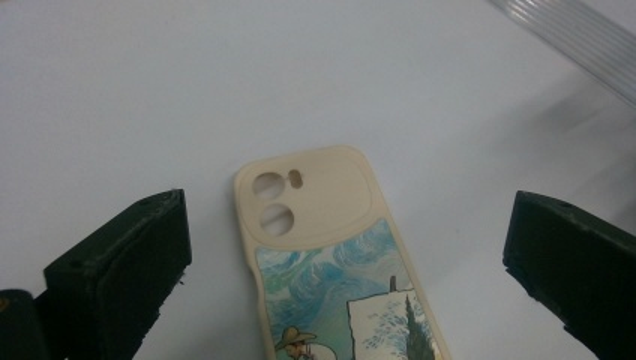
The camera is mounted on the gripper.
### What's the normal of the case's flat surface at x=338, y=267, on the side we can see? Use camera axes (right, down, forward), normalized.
[0.09, -0.51, -0.86]

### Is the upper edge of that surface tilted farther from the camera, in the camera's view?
yes

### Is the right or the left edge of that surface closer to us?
left

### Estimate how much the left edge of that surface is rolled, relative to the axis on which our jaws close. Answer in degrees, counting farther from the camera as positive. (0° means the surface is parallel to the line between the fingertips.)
-5

